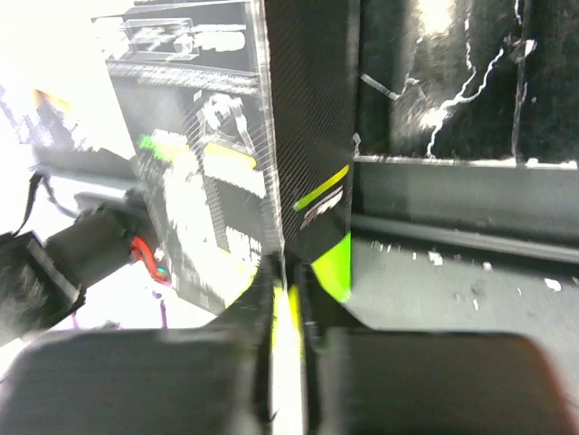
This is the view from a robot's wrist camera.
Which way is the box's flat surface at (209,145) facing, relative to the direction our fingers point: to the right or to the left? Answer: left
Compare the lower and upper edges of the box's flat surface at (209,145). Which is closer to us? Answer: upper
